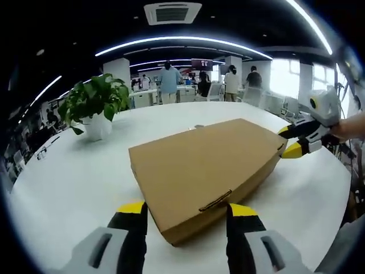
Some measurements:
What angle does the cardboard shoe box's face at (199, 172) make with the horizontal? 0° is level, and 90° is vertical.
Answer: 2 degrees
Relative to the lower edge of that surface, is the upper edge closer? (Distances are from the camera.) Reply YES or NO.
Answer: NO
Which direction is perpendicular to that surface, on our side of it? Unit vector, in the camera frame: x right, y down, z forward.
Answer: (-0.04, -0.88, -0.48)
